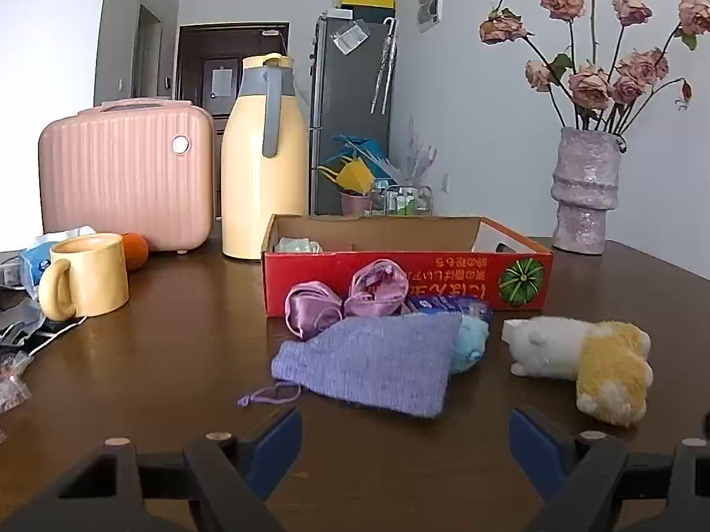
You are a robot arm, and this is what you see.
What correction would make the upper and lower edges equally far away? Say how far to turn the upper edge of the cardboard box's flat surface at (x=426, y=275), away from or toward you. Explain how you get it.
Normal (right, down, forward): x=0.12, y=0.30, z=-0.95
Result: turn it 20 degrees away from me
